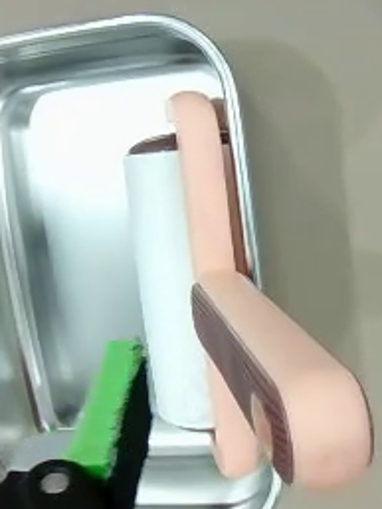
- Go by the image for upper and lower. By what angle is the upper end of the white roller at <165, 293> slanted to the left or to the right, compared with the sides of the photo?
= 7° to the left
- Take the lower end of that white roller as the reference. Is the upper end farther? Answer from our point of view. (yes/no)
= no
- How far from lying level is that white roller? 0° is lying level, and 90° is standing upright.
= 0°
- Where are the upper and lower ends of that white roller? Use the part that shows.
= <151, 153> and <183, 432>
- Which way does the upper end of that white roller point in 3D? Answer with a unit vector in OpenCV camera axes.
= x=-0.10, y=-0.98, z=-0.18
